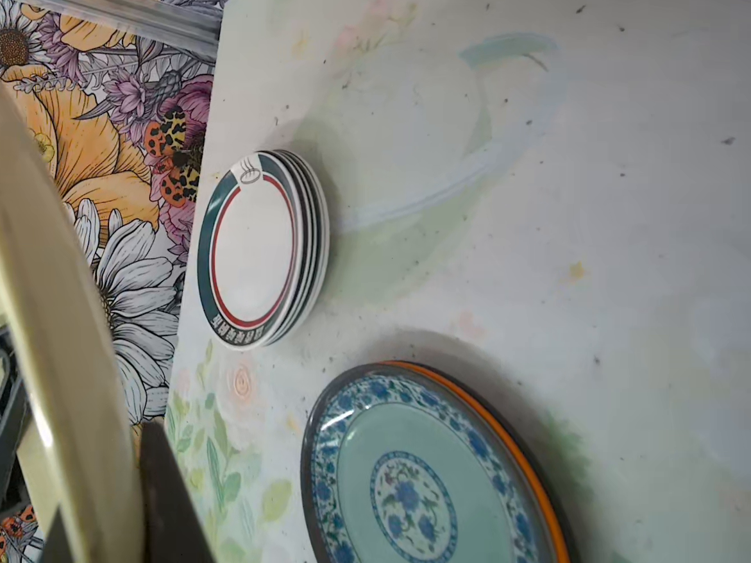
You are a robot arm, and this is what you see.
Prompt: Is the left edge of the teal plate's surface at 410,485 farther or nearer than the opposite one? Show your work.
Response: Normal (right, down, forward): [-0.66, -0.10, -0.75]
Result: Farther

